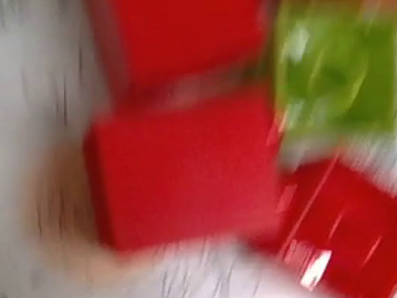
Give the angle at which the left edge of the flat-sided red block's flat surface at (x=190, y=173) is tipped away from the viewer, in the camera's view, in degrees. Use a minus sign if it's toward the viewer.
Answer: -15
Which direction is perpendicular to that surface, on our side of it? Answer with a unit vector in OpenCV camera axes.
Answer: x=0.27, y=-0.10, z=-0.96
